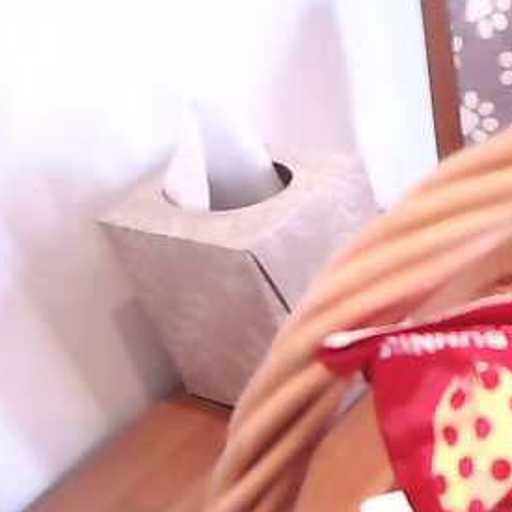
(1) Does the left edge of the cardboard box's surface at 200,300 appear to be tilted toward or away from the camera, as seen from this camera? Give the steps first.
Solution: Normal (right, down, forward): x=-0.63, y=0.54, z=-0.56
Result: away
